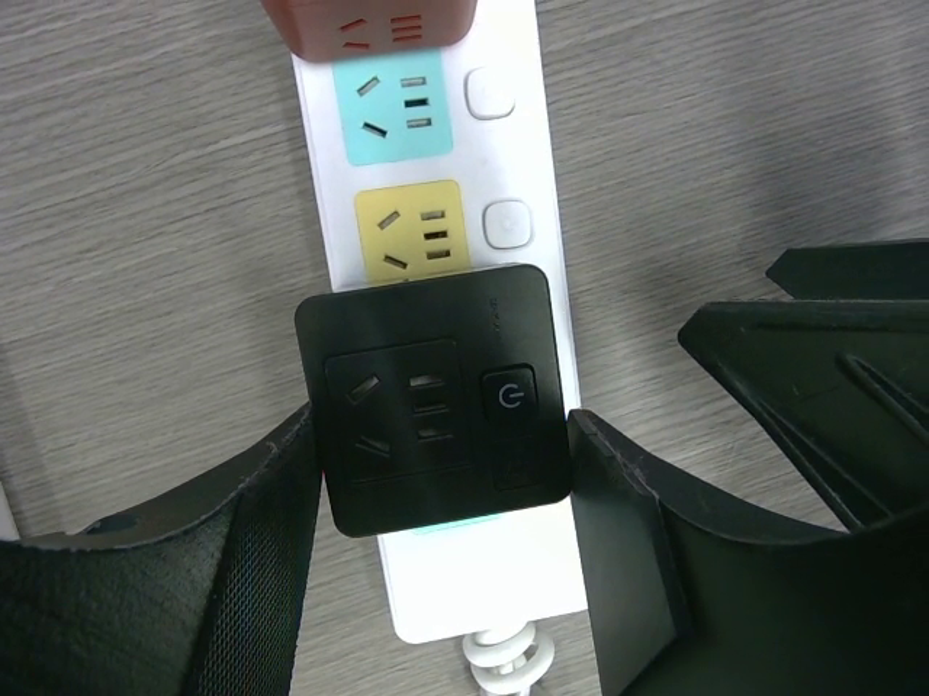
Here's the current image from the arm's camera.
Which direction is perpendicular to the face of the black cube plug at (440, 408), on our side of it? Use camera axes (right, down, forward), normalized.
x=0.07, y=0.09, z=-0.99
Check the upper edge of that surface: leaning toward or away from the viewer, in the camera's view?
Toward the viewer.
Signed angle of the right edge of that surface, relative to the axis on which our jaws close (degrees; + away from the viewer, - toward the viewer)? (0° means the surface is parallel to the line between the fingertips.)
3
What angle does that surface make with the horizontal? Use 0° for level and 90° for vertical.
3 degrees.
